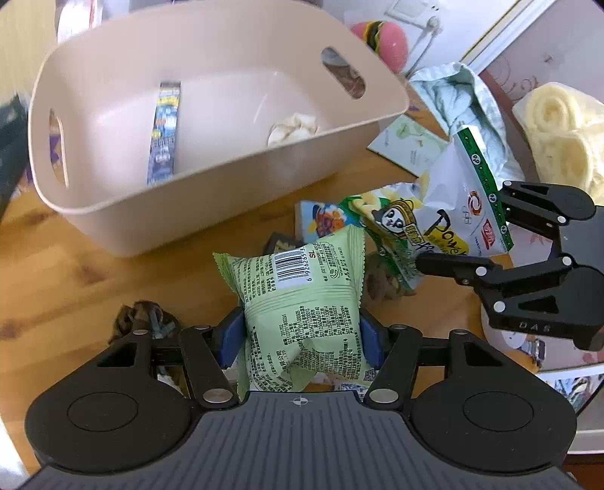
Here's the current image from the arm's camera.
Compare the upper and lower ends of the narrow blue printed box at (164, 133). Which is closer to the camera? the lower end
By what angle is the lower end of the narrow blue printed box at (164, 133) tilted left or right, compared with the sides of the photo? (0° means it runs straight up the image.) left by 6 deg
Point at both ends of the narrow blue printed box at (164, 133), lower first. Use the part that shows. (160, 185) and (172, 82)
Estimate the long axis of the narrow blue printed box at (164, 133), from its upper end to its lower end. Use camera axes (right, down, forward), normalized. [0.20, 0.93, -0.31]
